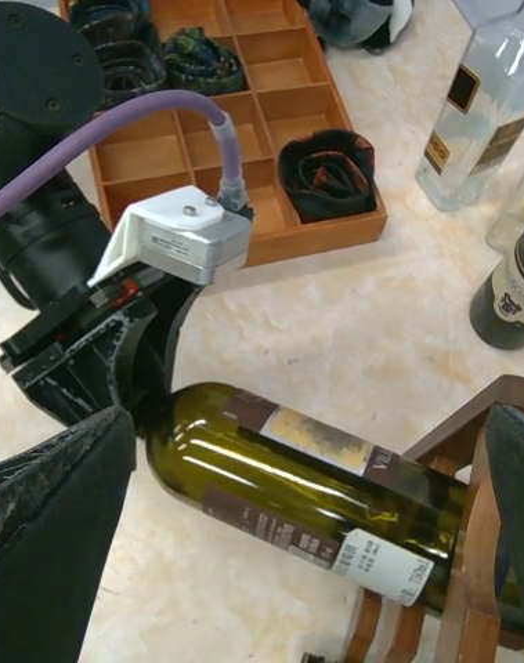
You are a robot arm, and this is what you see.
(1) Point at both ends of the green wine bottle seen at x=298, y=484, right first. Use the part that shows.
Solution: x=459, y=561 and x=142, y=408
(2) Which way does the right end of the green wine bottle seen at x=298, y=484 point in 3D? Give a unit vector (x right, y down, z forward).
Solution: x=0.88, y=0.39, z=-0.26
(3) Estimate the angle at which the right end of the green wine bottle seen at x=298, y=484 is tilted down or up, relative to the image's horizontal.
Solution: 26° down
